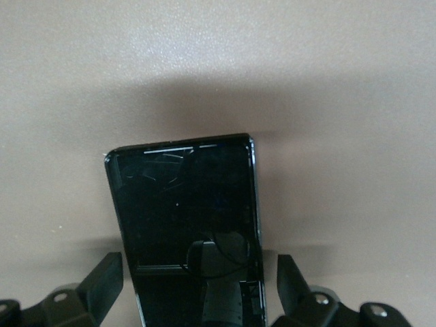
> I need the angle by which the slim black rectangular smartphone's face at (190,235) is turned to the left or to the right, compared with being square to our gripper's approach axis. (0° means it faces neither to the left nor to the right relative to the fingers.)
to the left by 2 degrees
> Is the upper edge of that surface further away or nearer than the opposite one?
nearer
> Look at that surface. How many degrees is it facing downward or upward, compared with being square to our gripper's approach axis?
downward by 7 degrees
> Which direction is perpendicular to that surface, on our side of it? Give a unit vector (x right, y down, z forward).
[-0.03, 0.24, -0.97]
